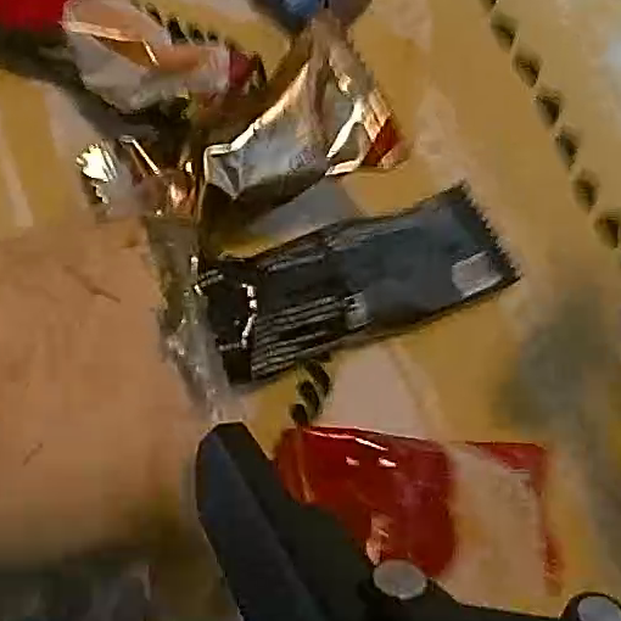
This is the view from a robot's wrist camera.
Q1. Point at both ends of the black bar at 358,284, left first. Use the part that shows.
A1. 207,334 and 506,229

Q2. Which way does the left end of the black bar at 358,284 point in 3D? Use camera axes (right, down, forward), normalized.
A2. x=-0.72, y=0.23, z=-0.66

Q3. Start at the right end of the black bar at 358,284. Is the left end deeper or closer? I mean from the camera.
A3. closer

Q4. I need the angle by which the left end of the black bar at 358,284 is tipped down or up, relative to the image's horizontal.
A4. 19 degrees down

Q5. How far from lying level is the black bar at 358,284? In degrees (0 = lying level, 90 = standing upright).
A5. 1 degree

